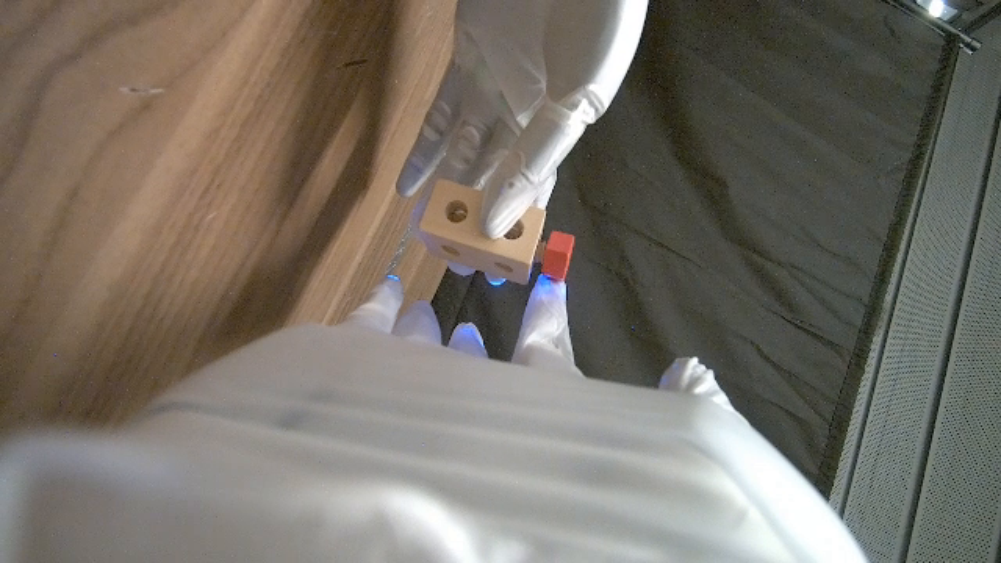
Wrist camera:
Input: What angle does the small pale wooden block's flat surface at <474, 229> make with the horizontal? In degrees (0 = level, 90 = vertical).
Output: 86 deg
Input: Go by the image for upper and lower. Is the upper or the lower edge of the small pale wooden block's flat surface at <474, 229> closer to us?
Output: The lower edge
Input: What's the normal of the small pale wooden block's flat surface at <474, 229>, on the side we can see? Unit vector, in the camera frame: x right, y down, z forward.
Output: x=-0.02, y=-0.24, z=-0.97
